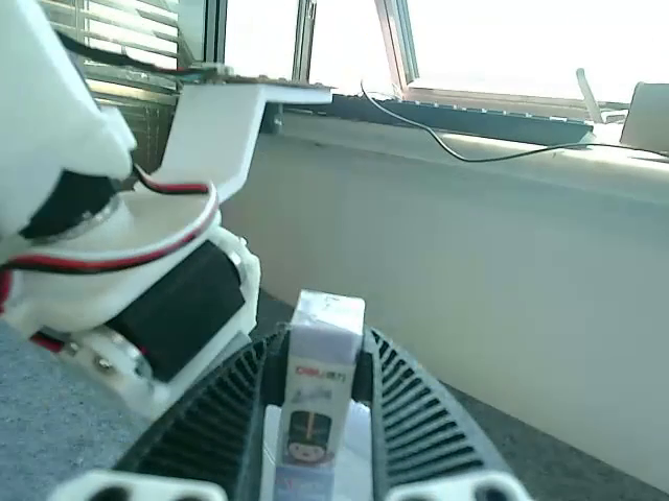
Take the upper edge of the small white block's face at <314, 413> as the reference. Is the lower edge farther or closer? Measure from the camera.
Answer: Farther
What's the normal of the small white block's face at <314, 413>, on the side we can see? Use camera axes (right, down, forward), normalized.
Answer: x=-0.06, y=0.27, z=-0.96
